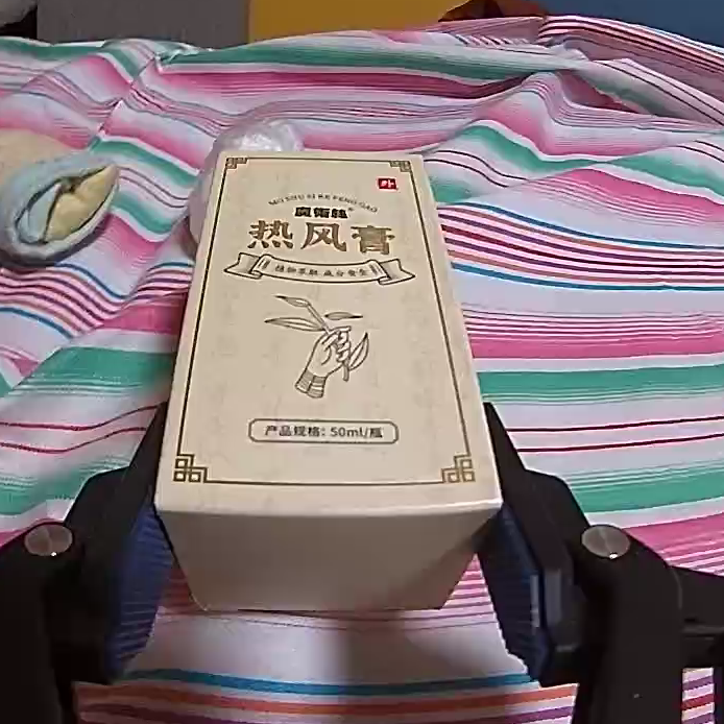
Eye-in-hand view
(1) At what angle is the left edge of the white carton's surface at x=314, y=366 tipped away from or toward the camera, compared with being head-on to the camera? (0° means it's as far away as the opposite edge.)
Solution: 1° toward the camera.
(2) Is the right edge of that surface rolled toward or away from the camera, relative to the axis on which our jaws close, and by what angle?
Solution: 1° away from the camera.
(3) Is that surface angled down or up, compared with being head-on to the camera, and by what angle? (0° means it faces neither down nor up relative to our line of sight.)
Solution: 38° up.
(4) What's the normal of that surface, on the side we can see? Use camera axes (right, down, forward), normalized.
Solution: [0.07, -0.63, -0.77]
